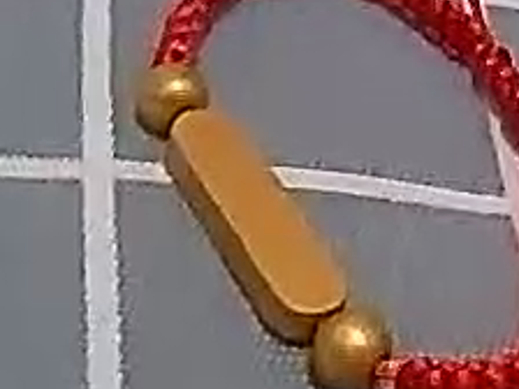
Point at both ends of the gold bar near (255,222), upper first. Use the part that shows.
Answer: (186,114) and (322,331)
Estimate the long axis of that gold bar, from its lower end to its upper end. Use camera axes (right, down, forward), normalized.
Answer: [-0.45, -0.70, 0.55]
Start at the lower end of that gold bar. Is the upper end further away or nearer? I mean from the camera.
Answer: Further away.
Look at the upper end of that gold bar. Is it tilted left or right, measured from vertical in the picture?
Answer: Left.
